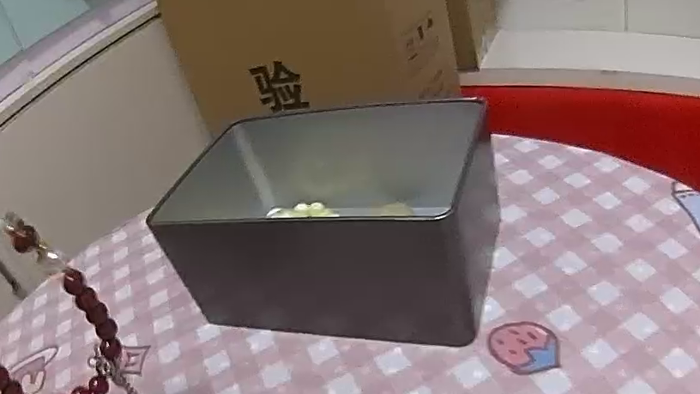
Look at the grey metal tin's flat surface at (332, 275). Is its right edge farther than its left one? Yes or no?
No.
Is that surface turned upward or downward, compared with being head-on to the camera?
Down.
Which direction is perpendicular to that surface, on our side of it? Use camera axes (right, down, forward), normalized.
x=-0.31, y=0.60, z=-0.74
